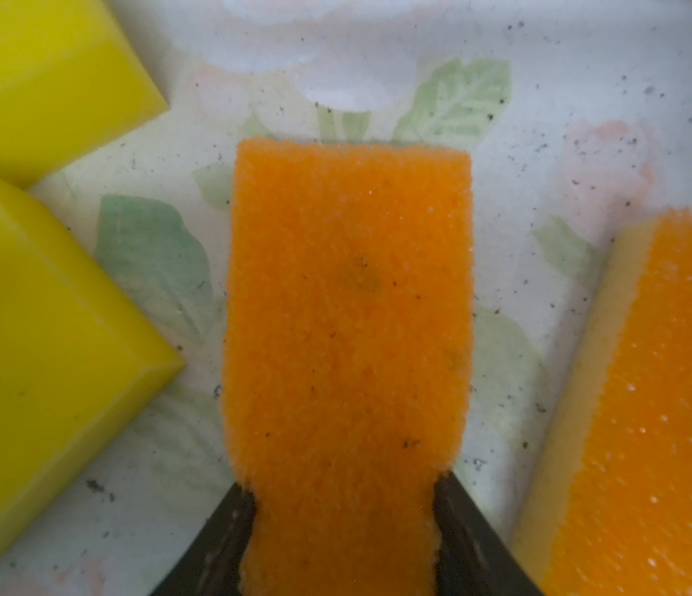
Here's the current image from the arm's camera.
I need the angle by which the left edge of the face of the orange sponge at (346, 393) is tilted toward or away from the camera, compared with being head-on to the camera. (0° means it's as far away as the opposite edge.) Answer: 4 degrees toward the camera
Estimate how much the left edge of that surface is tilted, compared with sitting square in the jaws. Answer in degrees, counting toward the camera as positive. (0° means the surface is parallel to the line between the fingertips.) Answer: 4
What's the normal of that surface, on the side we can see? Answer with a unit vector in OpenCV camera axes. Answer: [0.07, -0.11, -0.99]
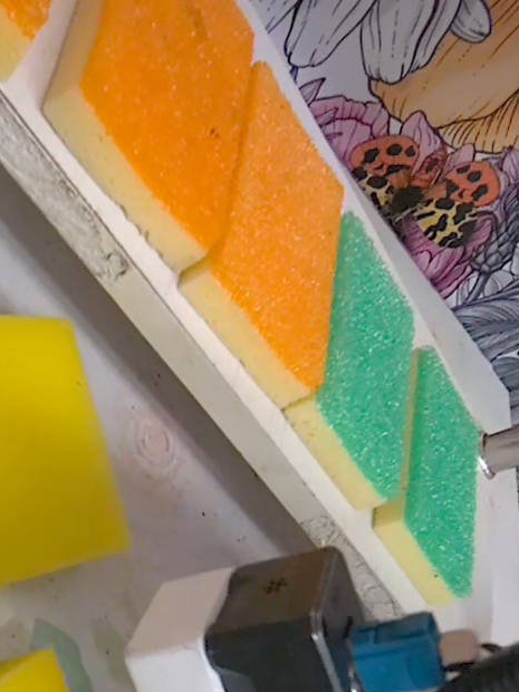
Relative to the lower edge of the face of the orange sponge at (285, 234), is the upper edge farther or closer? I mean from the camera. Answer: farther
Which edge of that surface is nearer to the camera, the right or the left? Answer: the left edge
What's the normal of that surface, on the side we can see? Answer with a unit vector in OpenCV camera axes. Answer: [0.82, -0.34, -0.46]
